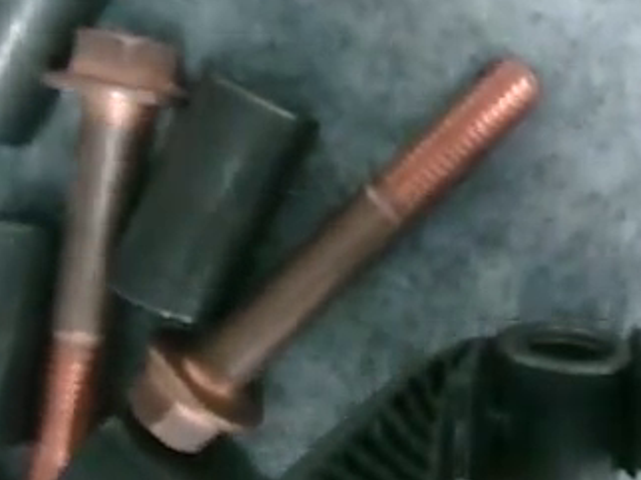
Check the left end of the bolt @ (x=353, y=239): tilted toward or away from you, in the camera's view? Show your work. Ends: left (x=153, y=434); right (x=527, y=67)
Axis, right to left (right, down, forward): (-0.68, 0.70, 0.20)
Result: away from me
